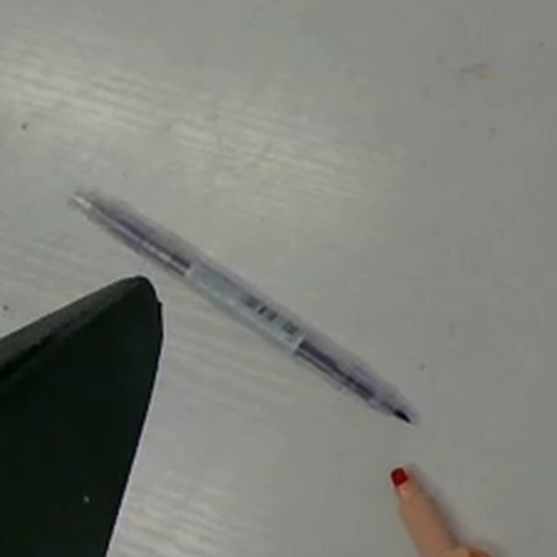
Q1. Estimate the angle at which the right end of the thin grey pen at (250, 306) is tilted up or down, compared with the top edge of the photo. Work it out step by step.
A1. Ends: right (415, 416); left (77, 191)
Result: down by 34°

